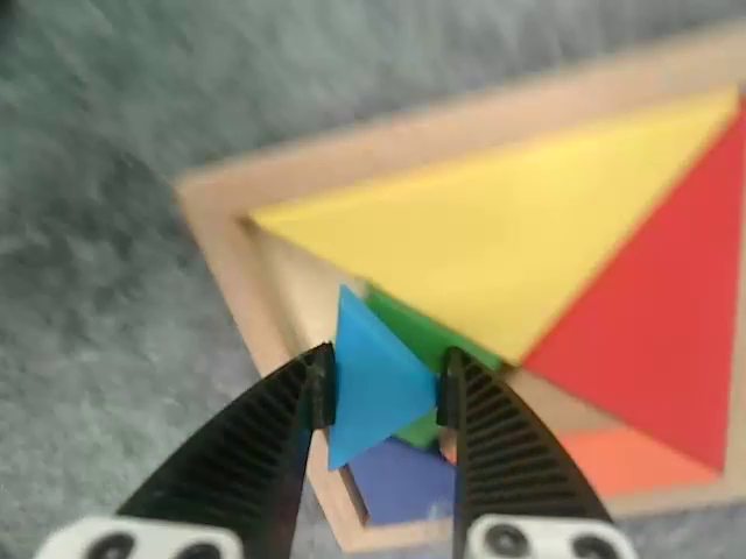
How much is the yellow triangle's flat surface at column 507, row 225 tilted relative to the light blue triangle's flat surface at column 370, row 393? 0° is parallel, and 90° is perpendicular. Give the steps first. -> Normal (right, down, forward): (-0.04, 0.47, -0.88)
Other normal: (-0.07, 0.38, -0.92)
Result: 6°
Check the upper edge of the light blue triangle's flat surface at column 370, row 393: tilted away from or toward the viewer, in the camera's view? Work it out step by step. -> Normal (right, down, forward): (-0.07, 0.38, -0.92)
Result: toward
